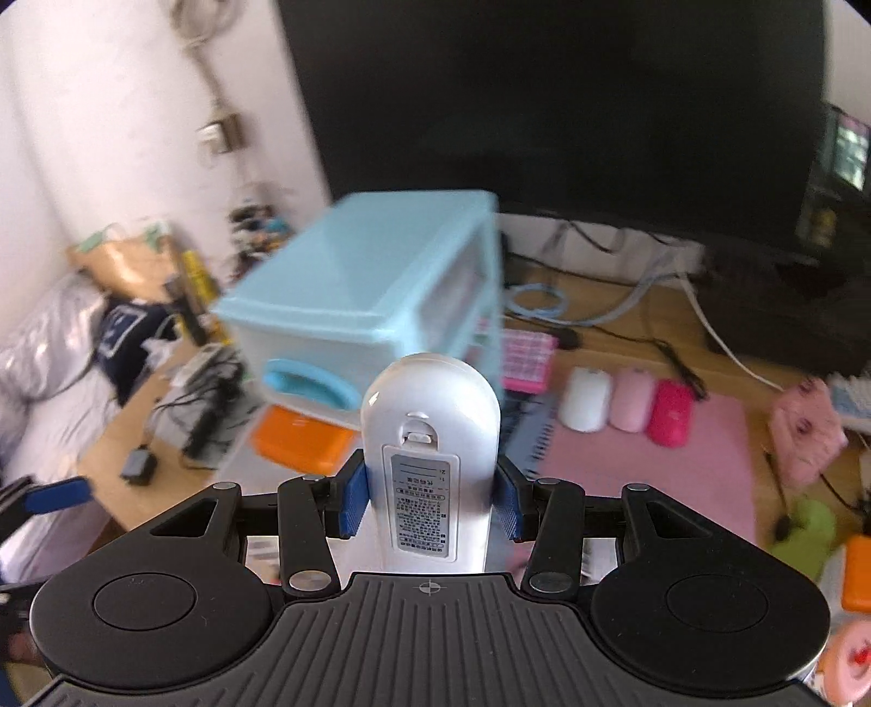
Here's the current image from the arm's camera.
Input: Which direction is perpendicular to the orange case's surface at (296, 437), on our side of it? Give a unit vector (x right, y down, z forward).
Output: [-0.19, -0.61, -0.77]
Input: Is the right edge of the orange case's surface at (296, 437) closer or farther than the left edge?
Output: Closer.
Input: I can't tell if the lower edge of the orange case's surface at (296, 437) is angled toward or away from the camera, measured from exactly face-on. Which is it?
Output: Toward.
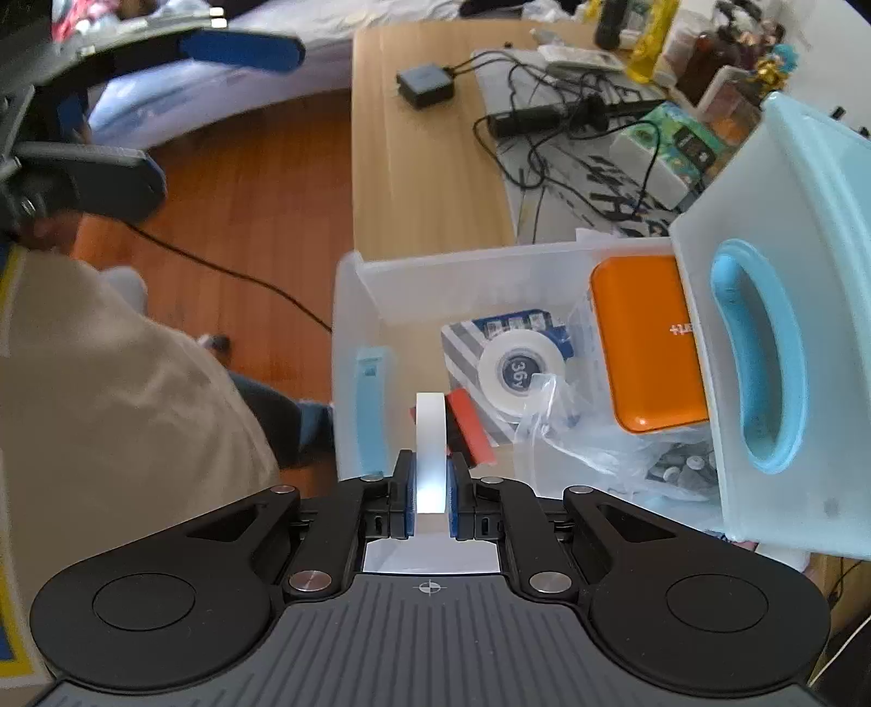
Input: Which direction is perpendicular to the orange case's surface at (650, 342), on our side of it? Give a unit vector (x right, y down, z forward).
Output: [-0.20, -0.22, -0.96]
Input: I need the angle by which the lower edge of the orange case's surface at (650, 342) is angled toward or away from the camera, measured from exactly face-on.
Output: 15° toward.
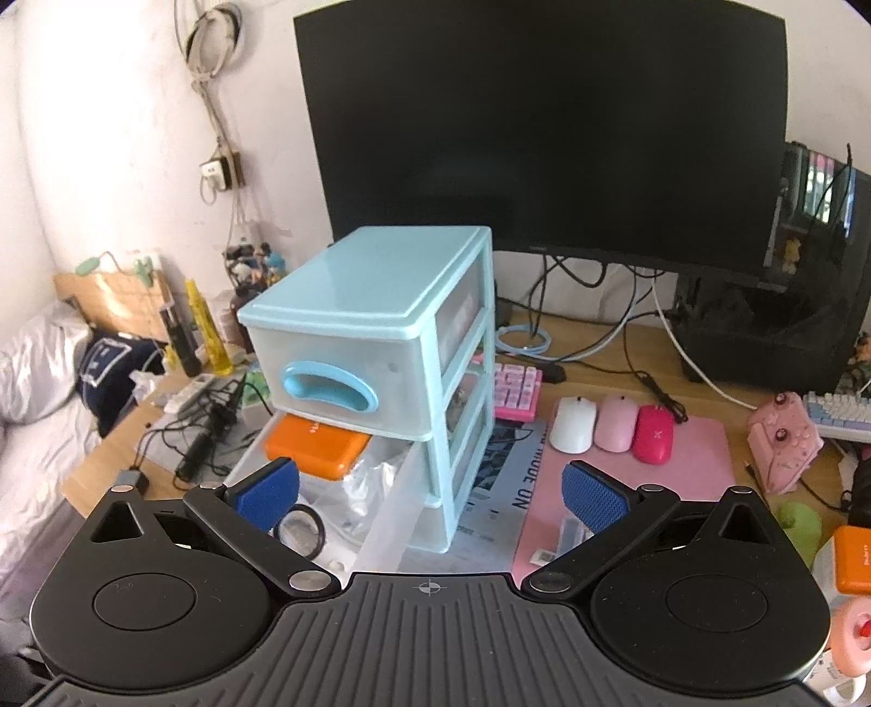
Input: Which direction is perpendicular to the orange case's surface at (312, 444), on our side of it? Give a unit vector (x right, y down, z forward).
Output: [-0.13, -0.74, -0.66]
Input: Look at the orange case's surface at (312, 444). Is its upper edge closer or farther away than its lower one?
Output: Farther away.
